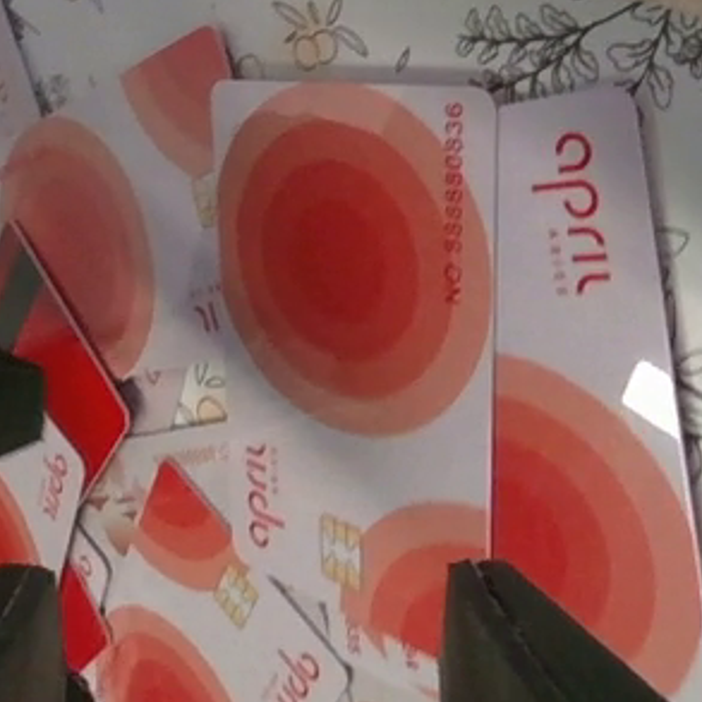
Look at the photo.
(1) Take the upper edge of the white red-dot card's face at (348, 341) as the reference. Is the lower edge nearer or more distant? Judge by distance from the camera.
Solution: More distant.
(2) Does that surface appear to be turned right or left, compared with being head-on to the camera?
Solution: Left.
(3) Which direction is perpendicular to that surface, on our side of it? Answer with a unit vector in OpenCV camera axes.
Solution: (-0.66, 0.24, -0.72)
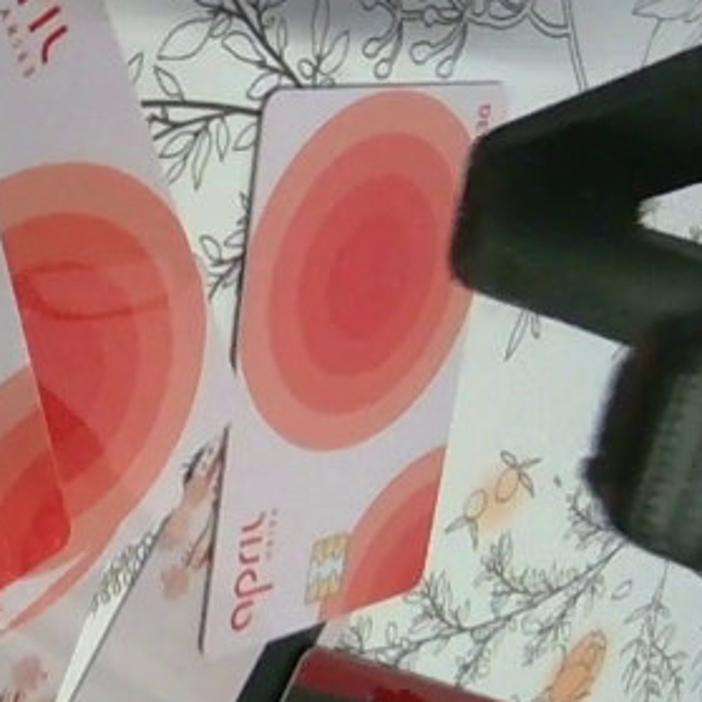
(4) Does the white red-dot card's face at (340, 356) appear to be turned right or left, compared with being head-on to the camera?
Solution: Right.
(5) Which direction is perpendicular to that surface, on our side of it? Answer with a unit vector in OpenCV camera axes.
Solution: (0.80, 0.22, -0.56)
